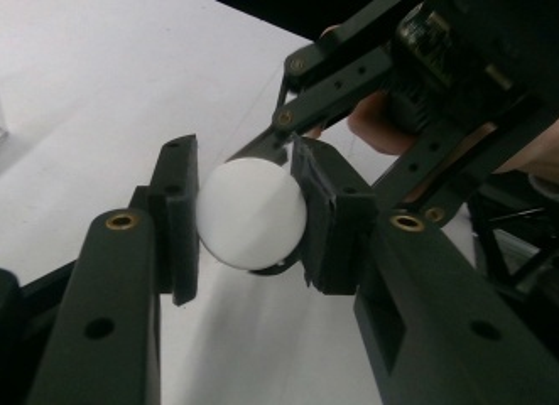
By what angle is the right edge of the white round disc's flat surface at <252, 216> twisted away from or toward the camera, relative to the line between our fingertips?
1° away from the camera
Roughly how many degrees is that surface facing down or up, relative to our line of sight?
8° up
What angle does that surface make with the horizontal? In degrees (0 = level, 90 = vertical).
31°
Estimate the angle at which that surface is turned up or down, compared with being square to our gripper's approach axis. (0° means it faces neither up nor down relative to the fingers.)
28° up
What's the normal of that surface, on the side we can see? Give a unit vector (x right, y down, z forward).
x=0.18, y=-0.18, z=-0.97
